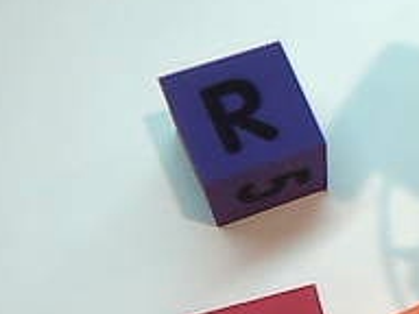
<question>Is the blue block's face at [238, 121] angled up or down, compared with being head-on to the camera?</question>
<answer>up</answer>
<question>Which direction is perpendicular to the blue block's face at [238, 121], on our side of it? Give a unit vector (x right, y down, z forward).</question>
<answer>x=-0.11, y=-0.38, z=-0.92</answer>
